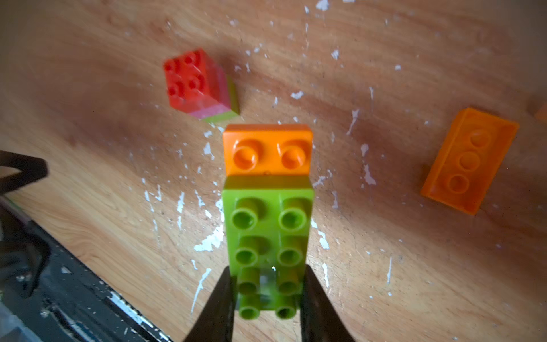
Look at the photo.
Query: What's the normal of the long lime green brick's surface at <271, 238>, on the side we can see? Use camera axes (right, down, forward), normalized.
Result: [0.03, 0.39, -0.92]
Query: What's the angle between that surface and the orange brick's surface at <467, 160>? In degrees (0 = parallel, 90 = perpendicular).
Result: 23 degrees
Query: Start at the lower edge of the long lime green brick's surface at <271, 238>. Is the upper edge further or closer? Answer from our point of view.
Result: closer
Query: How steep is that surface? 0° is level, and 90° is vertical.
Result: 25 degrees
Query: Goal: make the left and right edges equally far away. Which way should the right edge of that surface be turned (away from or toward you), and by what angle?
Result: turn it toward me by 1 degree
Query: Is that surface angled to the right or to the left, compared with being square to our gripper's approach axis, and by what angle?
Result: to the right by 1 degree
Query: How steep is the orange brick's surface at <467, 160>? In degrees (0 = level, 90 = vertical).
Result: 2 degrees
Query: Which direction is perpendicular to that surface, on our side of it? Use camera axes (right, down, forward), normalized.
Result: [-0.16, 0.05, -0.99]
